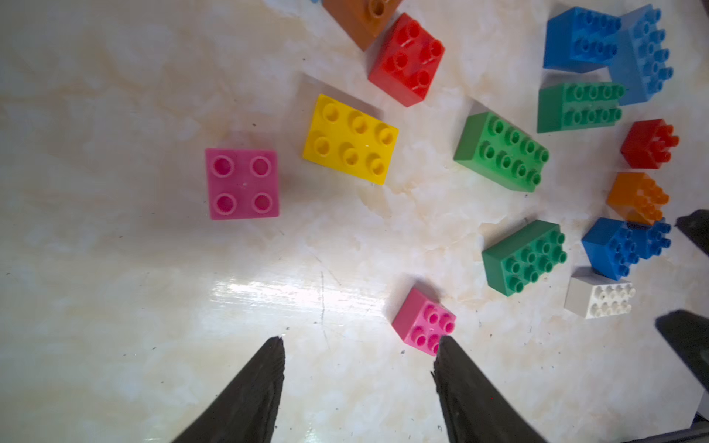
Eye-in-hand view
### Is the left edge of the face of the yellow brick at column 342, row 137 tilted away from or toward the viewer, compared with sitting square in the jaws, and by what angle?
18° toward the viewer

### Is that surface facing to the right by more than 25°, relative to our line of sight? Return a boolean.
false

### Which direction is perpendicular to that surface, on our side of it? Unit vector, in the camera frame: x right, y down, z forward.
(0.29, 0.23, -0.93)

